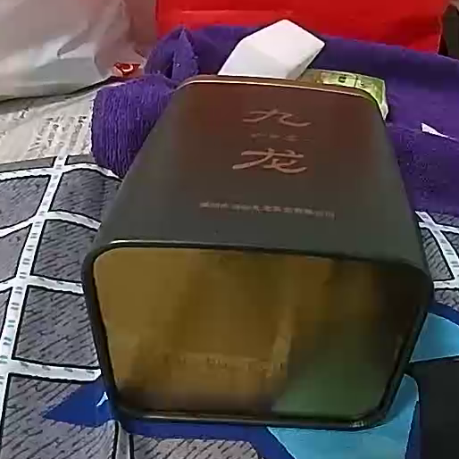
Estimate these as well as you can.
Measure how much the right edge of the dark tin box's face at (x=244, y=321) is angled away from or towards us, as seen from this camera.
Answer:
5 deg towards
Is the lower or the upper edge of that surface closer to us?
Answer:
upper
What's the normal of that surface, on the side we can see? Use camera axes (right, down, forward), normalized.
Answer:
[-0.09, 0.56, -0.82]
